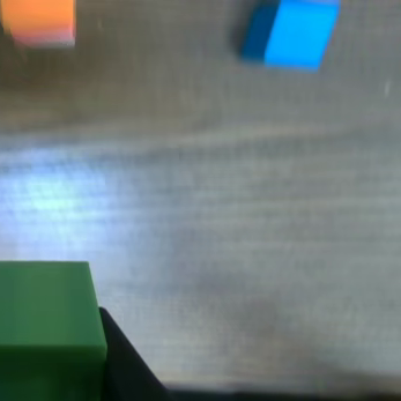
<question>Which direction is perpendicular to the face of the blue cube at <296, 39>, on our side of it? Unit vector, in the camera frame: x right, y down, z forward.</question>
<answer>[0.29, 0.35, -0.89]</answer>
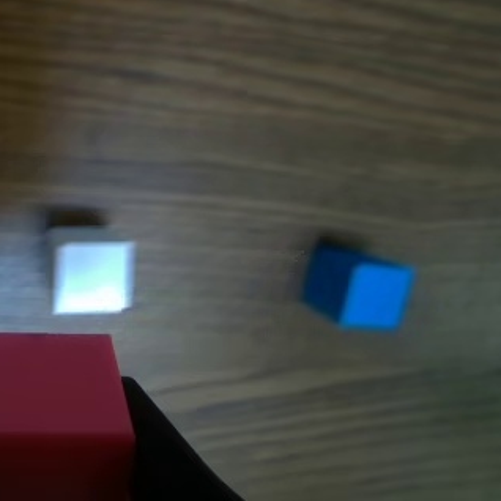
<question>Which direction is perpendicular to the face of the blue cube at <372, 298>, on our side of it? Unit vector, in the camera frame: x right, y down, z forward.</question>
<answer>[0.47, 0.25, -0.85]</answer>
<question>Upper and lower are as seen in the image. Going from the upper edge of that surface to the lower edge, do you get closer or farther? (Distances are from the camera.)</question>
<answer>farther</answer>
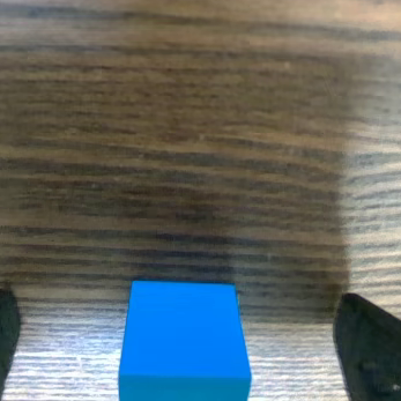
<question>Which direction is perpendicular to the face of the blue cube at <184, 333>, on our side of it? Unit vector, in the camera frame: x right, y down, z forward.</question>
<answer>[0.07, -0.87, -0.48]</answer>
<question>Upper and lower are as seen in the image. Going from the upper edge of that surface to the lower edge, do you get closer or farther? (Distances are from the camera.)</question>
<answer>closer</answer>
